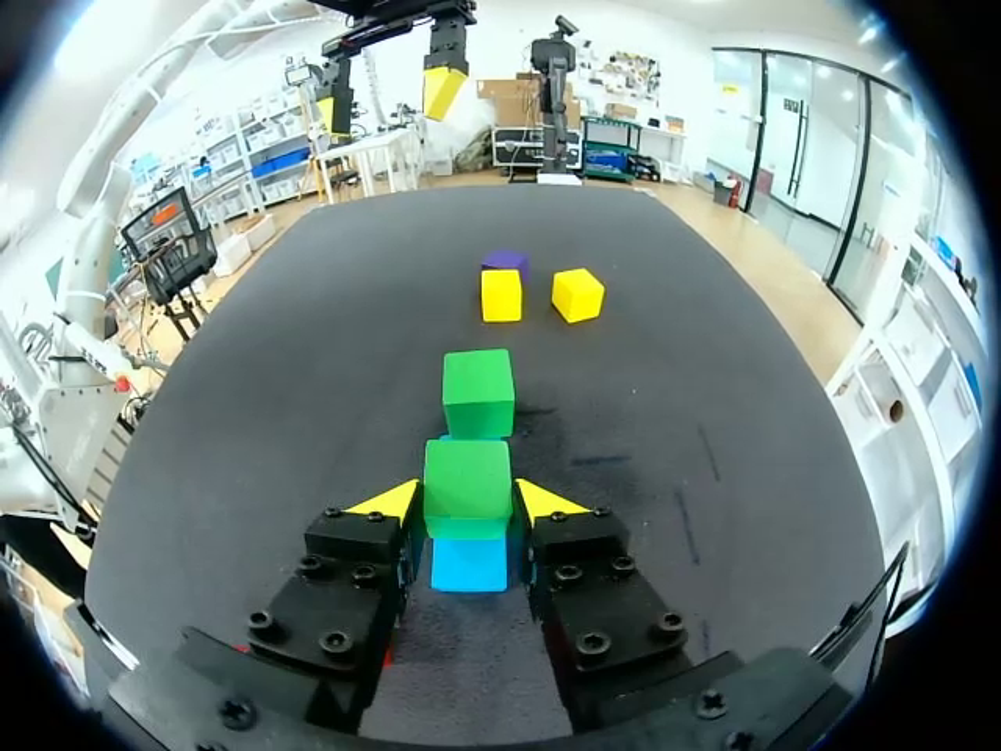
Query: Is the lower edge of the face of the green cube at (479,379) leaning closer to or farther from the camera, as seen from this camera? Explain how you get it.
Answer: Normal (right, down, forward): x=-0.01, y=-0.62, z=-0.79
Result: Closer
